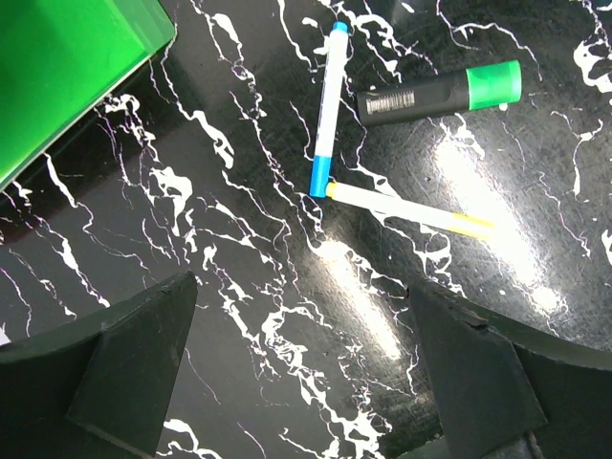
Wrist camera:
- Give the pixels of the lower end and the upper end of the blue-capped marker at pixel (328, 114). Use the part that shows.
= (316, 196) and (341, 21)
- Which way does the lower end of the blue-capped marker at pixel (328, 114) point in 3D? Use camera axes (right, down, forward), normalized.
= (-0.14, 0.98, 0.13)
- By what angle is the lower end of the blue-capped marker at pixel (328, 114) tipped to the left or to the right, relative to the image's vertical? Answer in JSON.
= {"direction": "left", "degrees": 8}
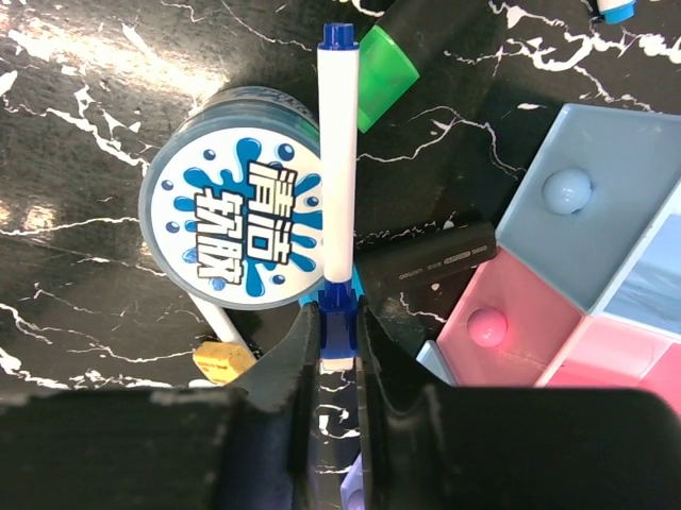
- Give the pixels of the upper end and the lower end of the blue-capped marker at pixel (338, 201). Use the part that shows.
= (337, 23) and (339, 362)
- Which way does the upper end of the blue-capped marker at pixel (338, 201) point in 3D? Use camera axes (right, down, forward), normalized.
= (0.00, -0.85, -0.53)
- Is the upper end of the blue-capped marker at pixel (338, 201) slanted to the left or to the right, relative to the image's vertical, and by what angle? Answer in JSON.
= {"direction": "none", "degrees": 0}
